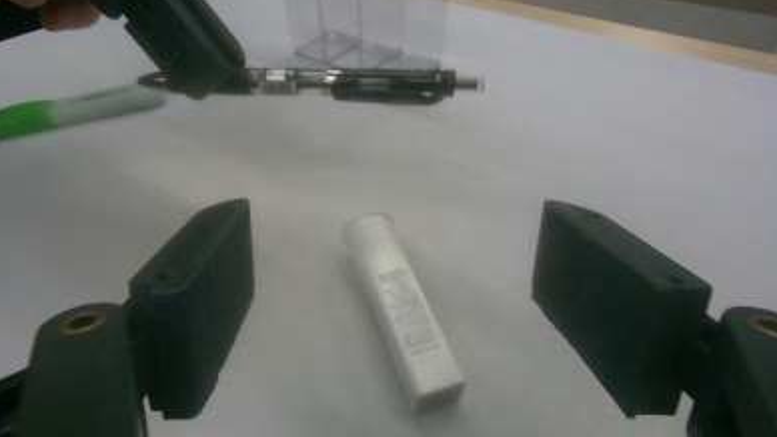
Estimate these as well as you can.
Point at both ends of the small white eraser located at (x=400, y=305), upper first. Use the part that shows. (x=359, y=216) and (x=445, y=405)
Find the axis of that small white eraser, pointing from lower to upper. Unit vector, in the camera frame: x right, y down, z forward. (-0.36, -0.69, 0.63)
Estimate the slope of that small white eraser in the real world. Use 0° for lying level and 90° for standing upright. 1 degree
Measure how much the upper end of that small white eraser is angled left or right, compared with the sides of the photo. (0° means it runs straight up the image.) left by 24 degrees
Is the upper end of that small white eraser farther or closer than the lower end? farther
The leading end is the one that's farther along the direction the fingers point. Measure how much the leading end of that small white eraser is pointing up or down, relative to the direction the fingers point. up by 26 degrees
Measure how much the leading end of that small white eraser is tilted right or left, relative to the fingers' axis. left by 19 degrees
